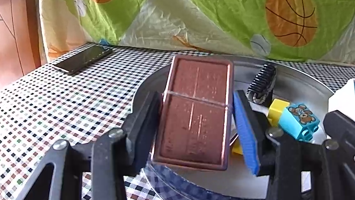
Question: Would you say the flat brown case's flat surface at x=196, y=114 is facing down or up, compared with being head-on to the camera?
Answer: up

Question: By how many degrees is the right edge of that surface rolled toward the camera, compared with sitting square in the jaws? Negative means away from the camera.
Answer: -4

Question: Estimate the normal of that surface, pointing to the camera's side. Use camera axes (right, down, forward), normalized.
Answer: x=0.00, y=-0.38, z=-0.92

